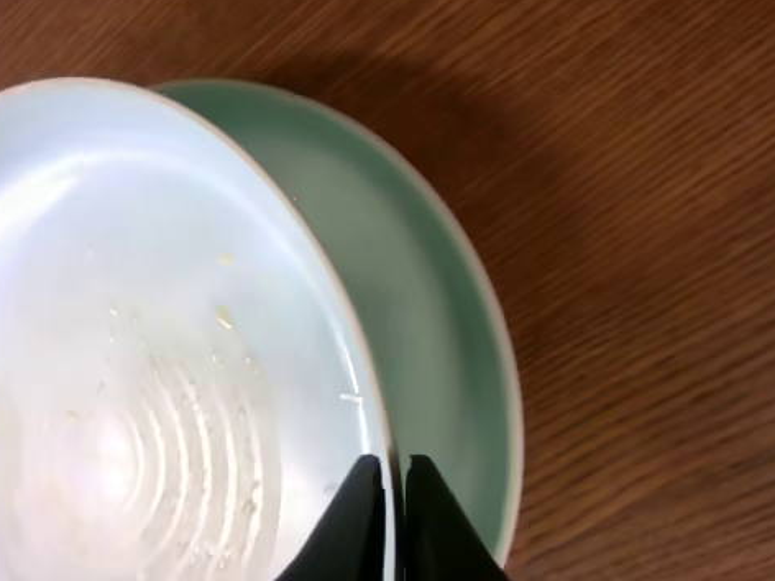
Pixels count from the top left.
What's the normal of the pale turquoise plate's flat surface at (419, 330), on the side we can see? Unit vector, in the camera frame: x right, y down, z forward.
[-0.25, -0.02, -0.97]
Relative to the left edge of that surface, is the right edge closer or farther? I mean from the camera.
Closer
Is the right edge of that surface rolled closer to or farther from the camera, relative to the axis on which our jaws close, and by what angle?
Closer by 13°
